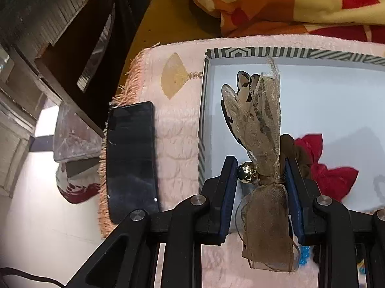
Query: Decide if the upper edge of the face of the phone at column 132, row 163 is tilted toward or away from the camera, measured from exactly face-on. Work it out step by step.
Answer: Normal (right, down, forward): x=-0.20, y=-0.29, z=-0.94
Result: Away.
